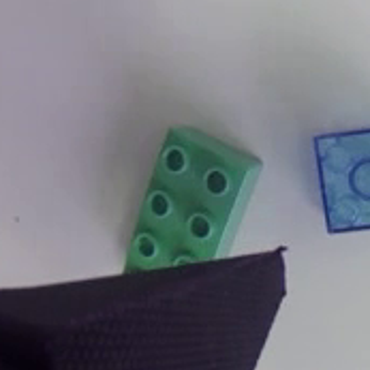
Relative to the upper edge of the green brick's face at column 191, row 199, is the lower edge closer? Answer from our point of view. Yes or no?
No
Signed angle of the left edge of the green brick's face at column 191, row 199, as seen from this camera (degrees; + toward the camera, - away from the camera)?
-21
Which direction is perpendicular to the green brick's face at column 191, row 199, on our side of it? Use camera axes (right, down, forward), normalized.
[-0.37, 0.15, -0.92]
